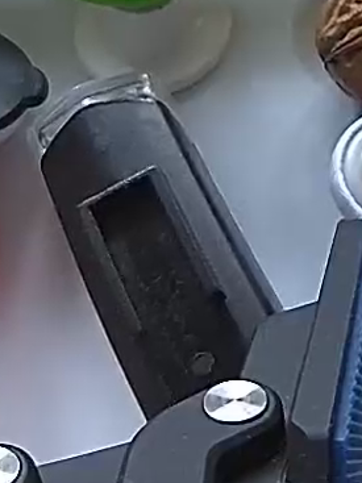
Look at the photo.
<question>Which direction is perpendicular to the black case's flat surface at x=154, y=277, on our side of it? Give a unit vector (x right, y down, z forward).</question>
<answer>[-0.27, -0.30, -0.92]</answer>
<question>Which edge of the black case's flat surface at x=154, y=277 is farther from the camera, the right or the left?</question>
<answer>the left edge</answer>
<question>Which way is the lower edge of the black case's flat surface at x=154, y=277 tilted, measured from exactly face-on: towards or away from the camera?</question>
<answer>towards the camera</answer>
